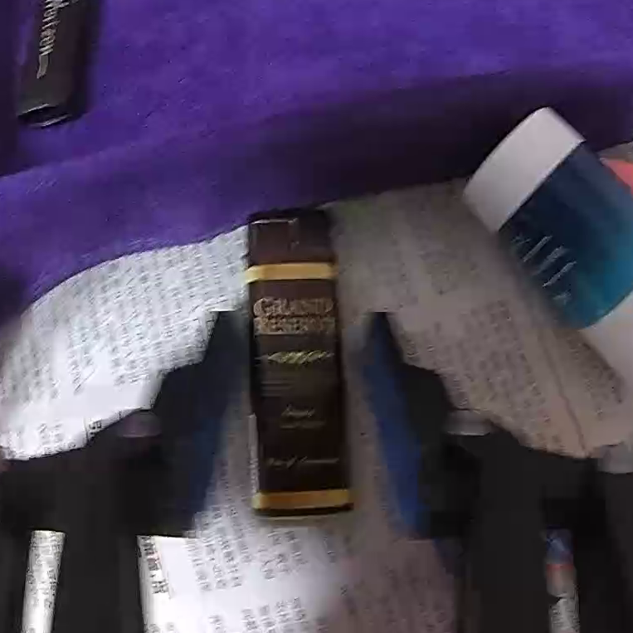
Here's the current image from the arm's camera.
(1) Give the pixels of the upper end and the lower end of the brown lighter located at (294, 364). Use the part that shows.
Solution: (285, 211) and (304, 516)
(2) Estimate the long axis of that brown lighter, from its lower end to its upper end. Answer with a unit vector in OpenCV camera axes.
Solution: x=-0.07, y=-0.97, z=0.21
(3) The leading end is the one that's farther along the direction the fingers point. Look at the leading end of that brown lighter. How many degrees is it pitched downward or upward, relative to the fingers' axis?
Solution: up by 49 degrees
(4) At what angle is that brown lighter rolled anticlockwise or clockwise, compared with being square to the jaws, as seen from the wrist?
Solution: anticlockwise by 5 degrees
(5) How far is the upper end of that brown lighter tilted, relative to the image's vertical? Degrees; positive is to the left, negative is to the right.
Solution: 3
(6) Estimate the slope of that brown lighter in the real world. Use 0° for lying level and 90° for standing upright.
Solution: 1 degree
